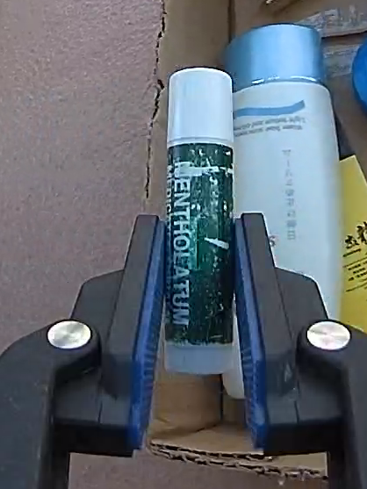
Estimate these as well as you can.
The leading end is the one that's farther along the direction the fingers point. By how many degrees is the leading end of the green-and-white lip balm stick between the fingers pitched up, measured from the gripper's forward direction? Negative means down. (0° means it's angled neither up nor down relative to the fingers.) 49
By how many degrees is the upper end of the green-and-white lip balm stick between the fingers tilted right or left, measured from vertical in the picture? 0 degrees
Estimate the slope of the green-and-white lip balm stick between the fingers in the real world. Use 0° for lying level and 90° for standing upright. 3 degrees
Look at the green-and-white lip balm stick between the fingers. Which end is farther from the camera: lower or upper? The upper end
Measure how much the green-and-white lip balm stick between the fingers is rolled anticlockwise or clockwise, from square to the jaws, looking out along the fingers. 0 degrees
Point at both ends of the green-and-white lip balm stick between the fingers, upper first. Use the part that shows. [201, 67] and [200, 376]
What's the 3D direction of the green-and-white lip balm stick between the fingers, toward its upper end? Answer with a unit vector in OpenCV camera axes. x=0.01, y=-0.99, z=0.17
